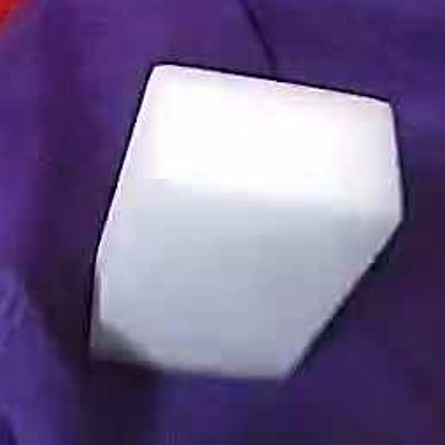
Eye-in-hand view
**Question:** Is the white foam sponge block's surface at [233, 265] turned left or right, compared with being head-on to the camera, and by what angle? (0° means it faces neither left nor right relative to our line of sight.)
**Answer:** 2 degrees left

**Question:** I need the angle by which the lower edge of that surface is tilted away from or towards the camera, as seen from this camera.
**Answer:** 57 degrees away

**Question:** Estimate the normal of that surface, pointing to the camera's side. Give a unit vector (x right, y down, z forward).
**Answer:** [-0.03, 0.82, -0.58]

